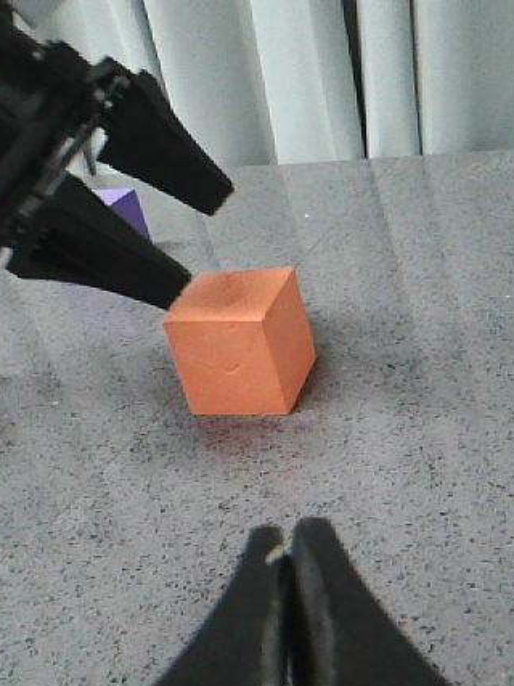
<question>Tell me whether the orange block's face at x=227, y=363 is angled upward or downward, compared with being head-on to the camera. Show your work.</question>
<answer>Normal (right, down, forward): (-0.32, 0.55, -0.77)
Result: downward</answer>
